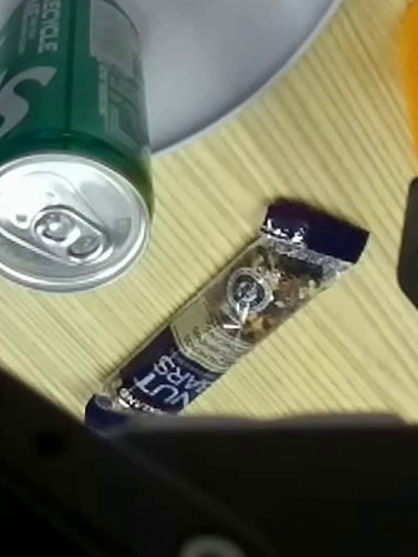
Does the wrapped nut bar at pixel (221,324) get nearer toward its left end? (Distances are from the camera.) no
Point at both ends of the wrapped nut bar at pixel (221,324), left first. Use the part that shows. (95,432) and (350,214)
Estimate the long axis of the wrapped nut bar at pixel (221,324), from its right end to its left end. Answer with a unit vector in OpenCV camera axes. [-0.65, 0.60, 0.48]
